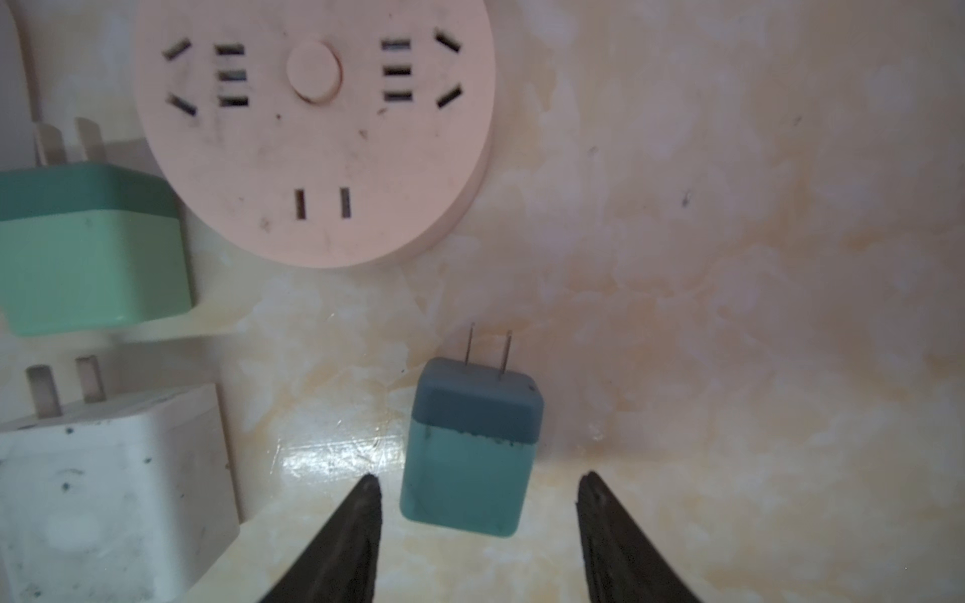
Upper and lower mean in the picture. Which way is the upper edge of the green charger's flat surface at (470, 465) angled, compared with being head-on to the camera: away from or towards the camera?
towards the camera

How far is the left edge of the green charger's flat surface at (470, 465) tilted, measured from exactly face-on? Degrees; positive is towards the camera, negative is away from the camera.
1

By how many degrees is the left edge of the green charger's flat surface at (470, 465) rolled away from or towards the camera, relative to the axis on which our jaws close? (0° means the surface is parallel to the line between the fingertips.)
1° towards the camera

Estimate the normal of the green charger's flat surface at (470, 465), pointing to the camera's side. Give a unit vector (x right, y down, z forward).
x=0.04, y=0.12, z=-0.99

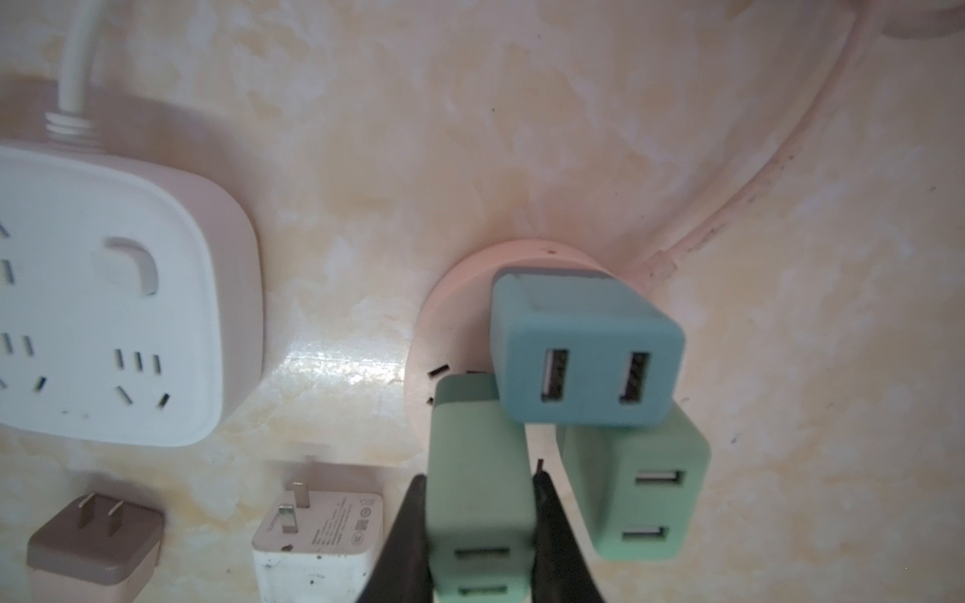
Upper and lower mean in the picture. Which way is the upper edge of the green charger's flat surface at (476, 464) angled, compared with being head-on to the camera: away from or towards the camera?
away from the camera

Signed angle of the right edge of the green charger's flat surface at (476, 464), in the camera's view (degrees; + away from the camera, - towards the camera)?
-4

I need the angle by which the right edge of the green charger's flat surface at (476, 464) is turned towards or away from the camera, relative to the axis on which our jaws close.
3° towards the camera

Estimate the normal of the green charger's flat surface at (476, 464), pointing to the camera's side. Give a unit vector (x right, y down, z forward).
x=-0.05, y=-0.82, z=-0.57

